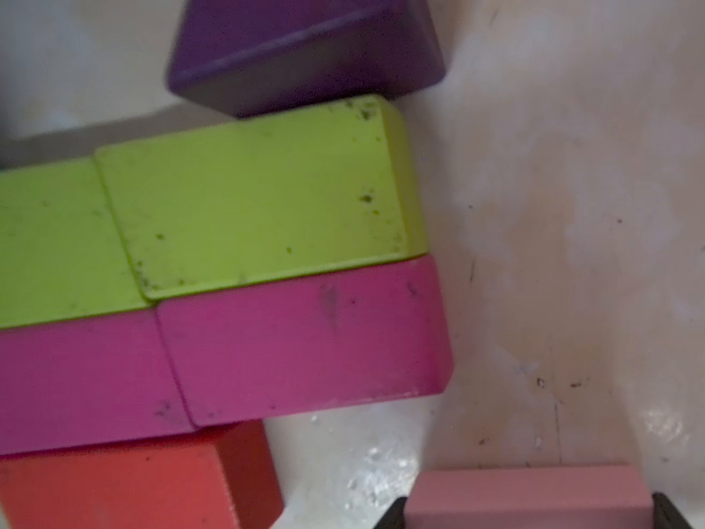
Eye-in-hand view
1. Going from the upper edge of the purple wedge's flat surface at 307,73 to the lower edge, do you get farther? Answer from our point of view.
yep
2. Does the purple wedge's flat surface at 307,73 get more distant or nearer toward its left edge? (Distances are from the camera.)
nearer
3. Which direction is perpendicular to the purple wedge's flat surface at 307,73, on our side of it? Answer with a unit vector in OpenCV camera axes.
[0.28, 0.96, -0.06]
